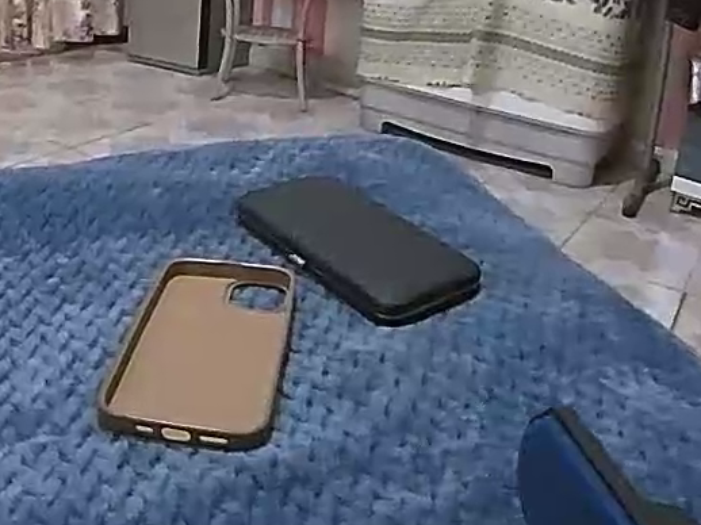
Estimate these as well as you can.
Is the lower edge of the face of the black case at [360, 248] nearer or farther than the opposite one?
Nearer
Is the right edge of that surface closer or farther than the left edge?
Farther
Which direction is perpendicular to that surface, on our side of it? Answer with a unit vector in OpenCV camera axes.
x=0.11, y=-0.85, z=-0.51
